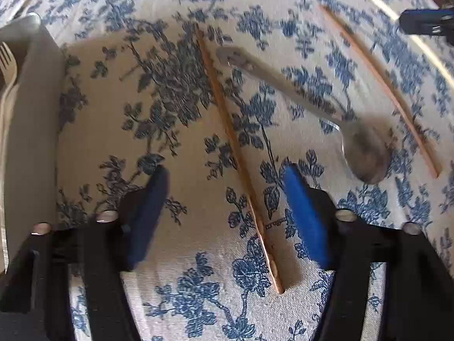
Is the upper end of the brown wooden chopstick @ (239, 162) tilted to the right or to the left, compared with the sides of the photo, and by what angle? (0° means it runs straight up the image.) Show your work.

Ends: upper (198, 28); lower (281, 293)
Result: 17° to the left

